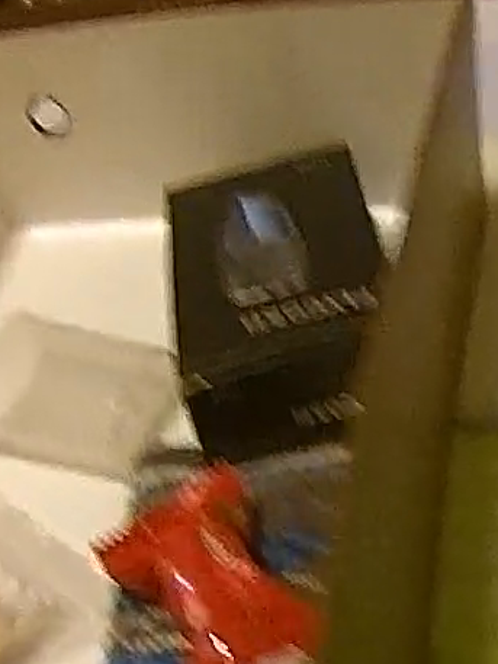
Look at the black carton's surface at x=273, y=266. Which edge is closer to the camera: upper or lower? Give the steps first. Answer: Normal (right, down, forward): (-0.24, -0.76, -0.60)
Result: The lower edge
